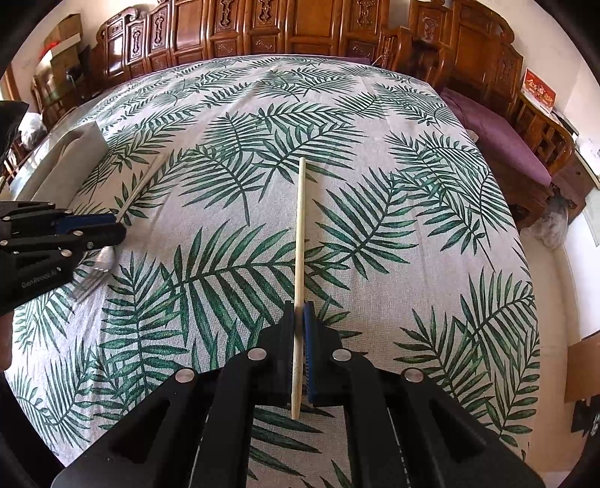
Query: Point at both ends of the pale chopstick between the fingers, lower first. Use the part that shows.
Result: (x=297, y=419) and (x=301, y=157)
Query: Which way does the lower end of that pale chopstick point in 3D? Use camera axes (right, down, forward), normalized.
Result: [-0.01, 0.84, -0.54]
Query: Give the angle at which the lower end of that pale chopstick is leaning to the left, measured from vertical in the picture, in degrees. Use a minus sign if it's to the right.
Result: 1
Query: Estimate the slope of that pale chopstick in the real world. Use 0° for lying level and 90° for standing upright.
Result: 1 degree
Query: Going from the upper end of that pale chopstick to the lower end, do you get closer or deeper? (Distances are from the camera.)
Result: Closer
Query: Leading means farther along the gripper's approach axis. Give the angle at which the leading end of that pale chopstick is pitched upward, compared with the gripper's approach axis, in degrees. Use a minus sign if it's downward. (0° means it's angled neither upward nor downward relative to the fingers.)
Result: 45
